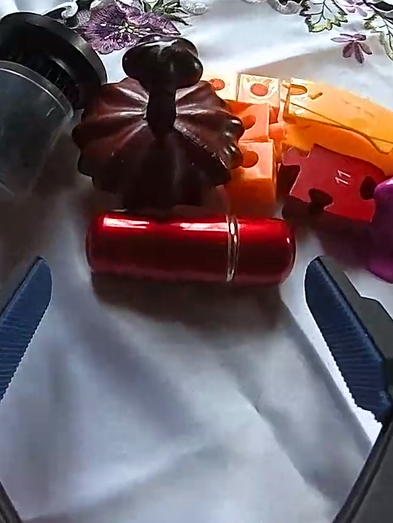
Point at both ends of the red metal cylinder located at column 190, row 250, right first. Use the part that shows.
column 294, row 254 and column 86, row 242
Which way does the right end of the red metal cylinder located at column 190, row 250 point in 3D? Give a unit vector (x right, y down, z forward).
x=1.00, y=0.06, z=0.04
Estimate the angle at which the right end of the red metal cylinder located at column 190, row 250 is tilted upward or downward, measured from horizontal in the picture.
3° down
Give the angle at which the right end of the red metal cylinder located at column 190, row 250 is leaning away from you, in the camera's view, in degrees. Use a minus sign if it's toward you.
1
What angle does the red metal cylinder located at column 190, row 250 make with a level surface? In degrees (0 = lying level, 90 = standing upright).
3°
